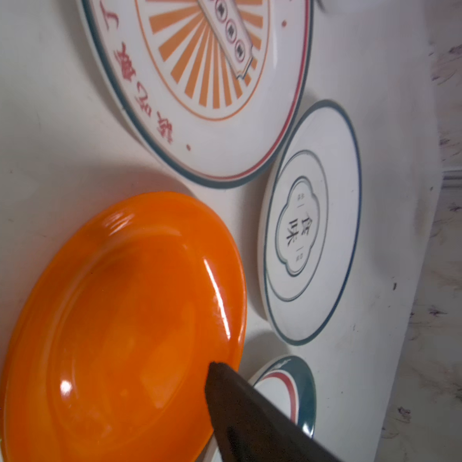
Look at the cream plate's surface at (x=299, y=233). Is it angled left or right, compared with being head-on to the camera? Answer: right
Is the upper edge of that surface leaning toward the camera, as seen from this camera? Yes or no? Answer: yes
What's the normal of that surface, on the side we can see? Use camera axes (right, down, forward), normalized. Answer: x=0.86, y=0.11, z=-0.50
